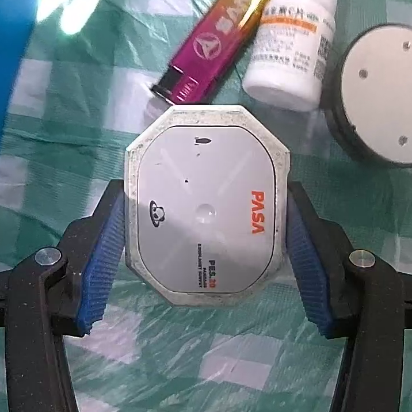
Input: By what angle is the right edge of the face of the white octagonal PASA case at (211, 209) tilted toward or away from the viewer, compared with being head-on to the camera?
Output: Toward the viewer by 2 degrees
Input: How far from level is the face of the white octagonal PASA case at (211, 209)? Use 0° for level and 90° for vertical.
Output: 1 degree
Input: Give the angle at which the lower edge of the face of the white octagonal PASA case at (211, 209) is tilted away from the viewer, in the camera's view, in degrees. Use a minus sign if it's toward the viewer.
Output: 4
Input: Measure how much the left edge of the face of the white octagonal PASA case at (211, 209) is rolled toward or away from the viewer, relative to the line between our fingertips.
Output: Away from the viewer by 3 degrees
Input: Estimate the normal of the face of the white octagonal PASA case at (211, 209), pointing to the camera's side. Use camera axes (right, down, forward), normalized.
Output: [-0.05, 0.07, -1.00]
